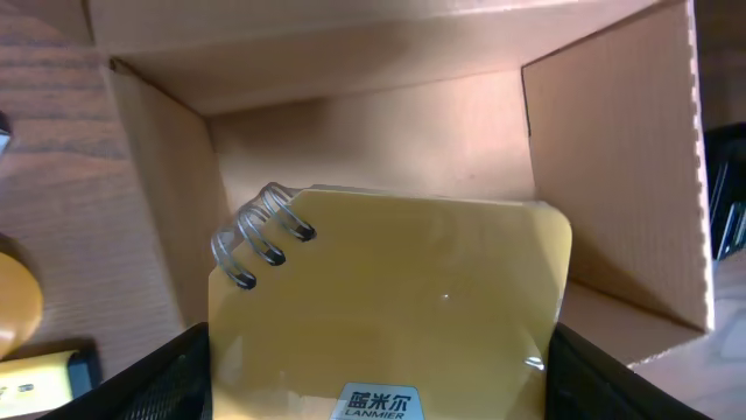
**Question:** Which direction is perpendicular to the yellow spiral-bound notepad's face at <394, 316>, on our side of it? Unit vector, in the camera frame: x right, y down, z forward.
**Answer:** (0.01, 0.08, -1.00)

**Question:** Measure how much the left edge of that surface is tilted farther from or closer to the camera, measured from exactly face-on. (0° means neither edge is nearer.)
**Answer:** 4° closer

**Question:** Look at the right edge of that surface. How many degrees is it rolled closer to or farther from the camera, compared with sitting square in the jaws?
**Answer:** 1° farther

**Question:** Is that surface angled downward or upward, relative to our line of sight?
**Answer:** down

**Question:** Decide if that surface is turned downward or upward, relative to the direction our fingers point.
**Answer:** up

